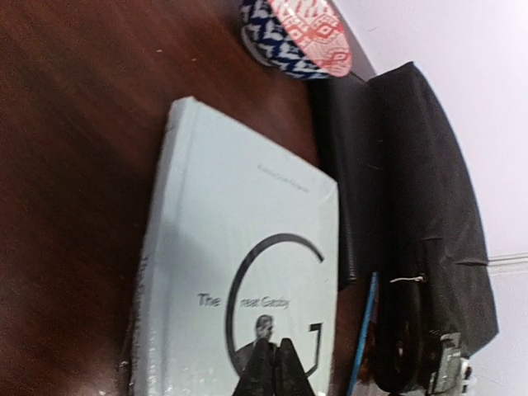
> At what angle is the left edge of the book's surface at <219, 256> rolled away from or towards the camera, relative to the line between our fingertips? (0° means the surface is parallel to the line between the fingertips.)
47 degrees towards.
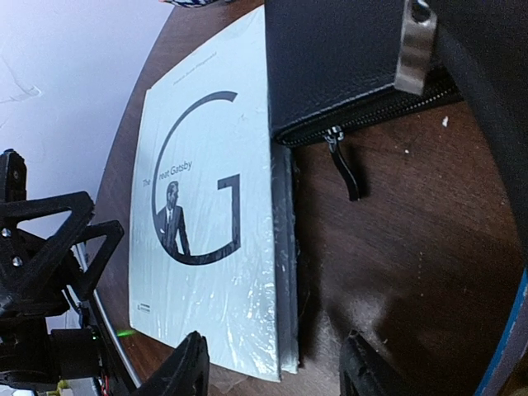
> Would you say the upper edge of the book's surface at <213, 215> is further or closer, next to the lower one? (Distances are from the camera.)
Further.
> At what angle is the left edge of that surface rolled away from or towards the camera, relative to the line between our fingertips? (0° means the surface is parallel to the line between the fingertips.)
37 degrees away.
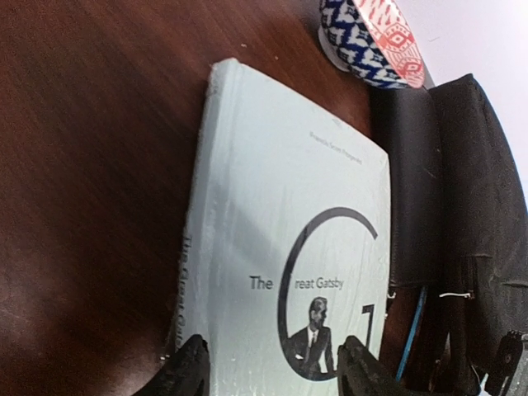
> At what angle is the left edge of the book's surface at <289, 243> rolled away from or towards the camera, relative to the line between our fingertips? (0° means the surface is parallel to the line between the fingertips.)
40 degrees towards.
